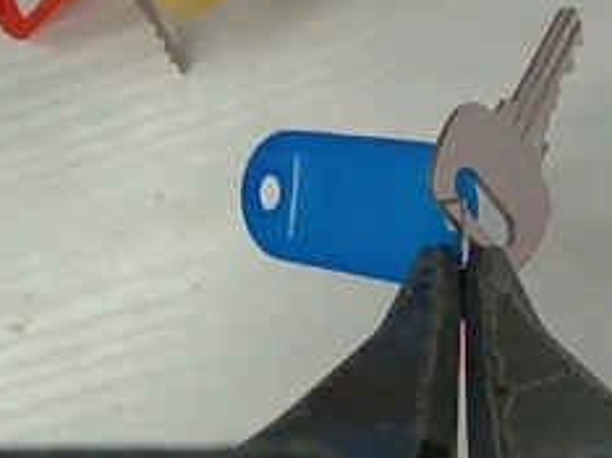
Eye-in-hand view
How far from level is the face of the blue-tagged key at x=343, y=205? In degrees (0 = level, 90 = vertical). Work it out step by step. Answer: Normal (right, down, forward): [-0.66, -0.06, -0.75]
Up: [-0.02, 0.19, -0.98]
Result: 42°
